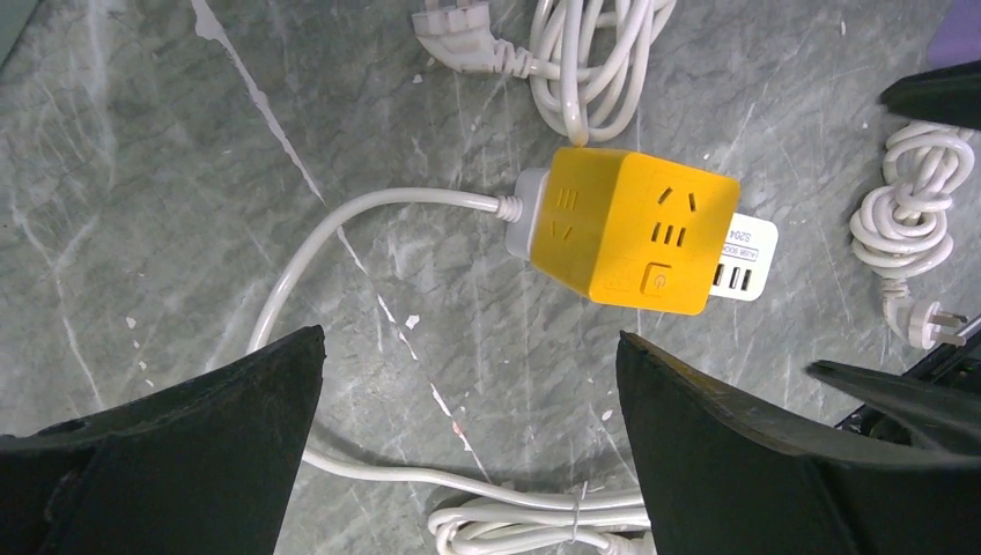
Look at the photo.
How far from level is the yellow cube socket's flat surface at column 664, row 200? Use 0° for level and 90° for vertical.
3°
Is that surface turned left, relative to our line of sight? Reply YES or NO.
NO
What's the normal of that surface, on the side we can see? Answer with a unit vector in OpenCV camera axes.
[0.32, 0.24, -0.92]
